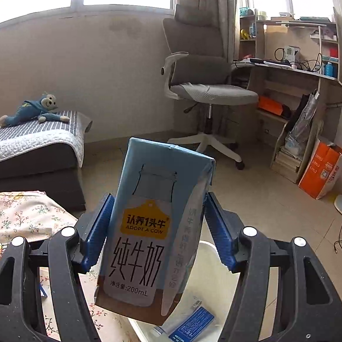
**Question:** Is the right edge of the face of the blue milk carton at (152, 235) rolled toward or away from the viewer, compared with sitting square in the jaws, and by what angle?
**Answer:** Away by 2°

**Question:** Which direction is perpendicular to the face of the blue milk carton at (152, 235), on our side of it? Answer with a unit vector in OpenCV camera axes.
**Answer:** (0.09, -0.08, -0.99)

